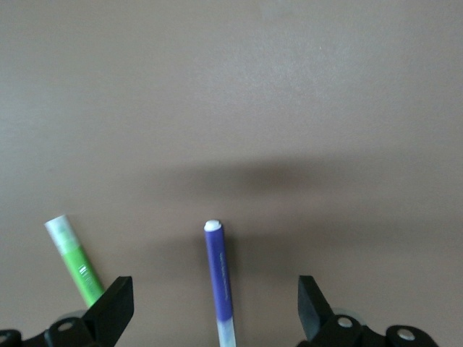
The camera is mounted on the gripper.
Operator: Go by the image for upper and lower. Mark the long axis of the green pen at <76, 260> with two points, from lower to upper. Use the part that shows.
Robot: <98, 301> and <55, 218>
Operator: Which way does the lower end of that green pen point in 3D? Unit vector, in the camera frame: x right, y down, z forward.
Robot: (0.40, 0.91, 0.08)
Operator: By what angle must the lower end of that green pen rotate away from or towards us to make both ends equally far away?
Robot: Turn it 7° towards us
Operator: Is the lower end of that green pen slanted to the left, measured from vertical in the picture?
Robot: No
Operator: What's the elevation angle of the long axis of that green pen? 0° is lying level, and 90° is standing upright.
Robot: 3°
